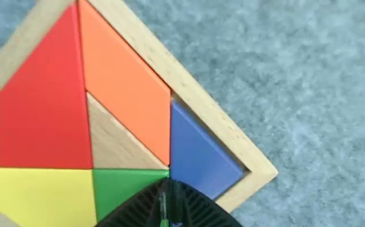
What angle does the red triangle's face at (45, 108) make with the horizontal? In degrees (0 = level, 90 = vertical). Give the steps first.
Normal (right, down, forward): x=-0.01, y=0.26, z=-0.97
Up: x=-0.04, y=0.25, z=-0.97
Result: 2 deg
